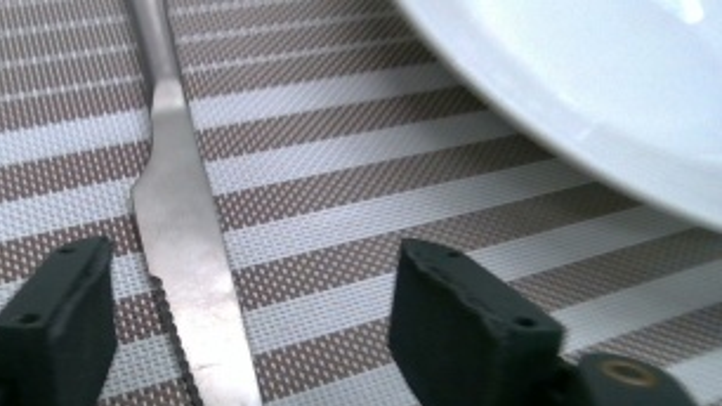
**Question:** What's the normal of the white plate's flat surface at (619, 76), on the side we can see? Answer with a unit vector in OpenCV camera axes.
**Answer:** x=0.31, y=-0.53, z=-0.79

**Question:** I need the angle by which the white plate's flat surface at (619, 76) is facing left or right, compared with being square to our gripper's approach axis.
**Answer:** right by 7°

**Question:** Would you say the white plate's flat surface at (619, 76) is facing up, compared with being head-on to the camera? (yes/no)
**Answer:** yes

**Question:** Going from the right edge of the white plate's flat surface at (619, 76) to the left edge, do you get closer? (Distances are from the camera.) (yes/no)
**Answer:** yes

